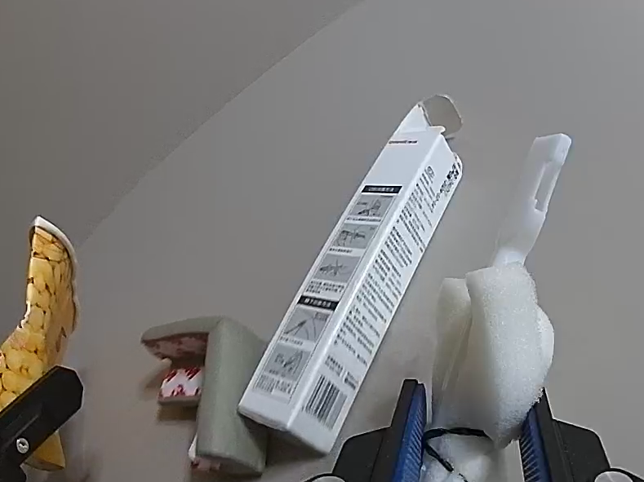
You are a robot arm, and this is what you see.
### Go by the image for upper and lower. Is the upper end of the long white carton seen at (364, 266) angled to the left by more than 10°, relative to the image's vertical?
no

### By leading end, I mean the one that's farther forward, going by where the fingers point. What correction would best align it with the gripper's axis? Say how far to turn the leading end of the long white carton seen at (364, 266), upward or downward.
turn it down by 43°

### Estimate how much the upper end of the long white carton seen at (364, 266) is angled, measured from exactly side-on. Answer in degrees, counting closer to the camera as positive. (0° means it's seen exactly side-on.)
-30

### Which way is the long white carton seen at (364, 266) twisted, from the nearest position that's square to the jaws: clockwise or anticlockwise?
clockwise

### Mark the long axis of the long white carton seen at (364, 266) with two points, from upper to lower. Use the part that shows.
(454, 102) and (283, 435)

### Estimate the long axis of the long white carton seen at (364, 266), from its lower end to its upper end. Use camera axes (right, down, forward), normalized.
x=0.46, y=-0.77, z=0.44

